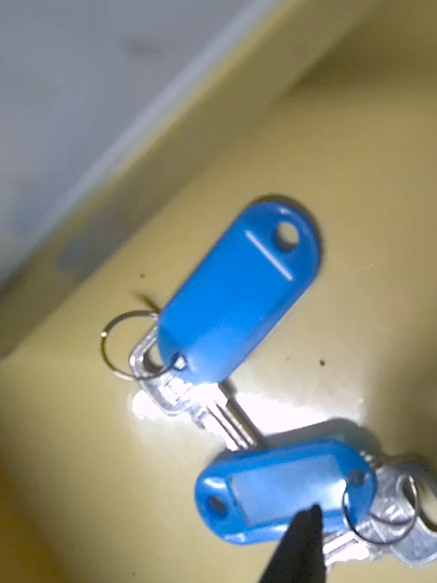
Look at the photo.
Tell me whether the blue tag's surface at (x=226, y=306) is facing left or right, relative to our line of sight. left
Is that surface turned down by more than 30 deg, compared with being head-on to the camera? no
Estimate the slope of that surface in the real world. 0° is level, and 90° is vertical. 2 deg
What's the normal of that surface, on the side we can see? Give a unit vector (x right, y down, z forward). x=-0.51, y=0.24, z=-0.83
